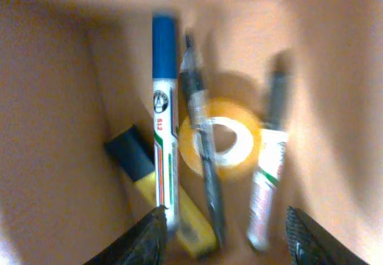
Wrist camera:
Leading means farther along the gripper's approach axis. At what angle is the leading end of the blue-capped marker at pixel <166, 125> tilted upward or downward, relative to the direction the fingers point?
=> 71° upward
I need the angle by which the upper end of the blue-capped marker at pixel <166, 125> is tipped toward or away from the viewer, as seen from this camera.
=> 4° toward the viewer
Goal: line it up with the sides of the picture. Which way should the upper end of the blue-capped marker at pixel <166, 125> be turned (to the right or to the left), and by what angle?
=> Turn it 1° to the right
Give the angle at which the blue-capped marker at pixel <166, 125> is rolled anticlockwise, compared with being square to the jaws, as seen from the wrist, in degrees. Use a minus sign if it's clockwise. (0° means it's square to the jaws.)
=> 0
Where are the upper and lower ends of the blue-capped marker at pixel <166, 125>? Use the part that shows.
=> <164, 13> and <168, 233>
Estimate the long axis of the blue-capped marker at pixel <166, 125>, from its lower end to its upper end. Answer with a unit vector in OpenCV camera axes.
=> x=-0.01, y=-1.00, z=-0.10
